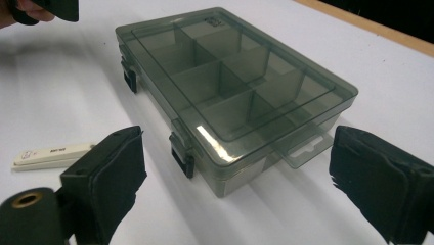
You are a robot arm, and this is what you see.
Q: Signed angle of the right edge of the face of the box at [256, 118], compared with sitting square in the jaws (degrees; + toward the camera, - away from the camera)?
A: -2
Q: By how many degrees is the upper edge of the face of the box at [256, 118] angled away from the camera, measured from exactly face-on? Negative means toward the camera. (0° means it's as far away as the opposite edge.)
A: 46
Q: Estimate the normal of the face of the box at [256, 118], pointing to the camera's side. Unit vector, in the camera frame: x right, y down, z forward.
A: [0.04, -0.70, -0.71]
